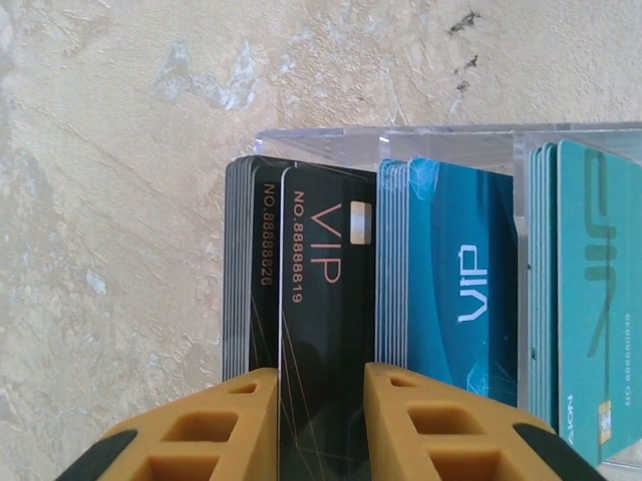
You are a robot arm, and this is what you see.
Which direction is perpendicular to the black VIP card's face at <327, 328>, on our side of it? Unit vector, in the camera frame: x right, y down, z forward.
[0.53, -0.04, -0.85]

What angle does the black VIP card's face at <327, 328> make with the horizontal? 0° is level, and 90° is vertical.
49°

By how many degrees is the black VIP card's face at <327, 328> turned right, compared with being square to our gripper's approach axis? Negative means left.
36

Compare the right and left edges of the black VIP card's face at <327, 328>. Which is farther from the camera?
the right edge

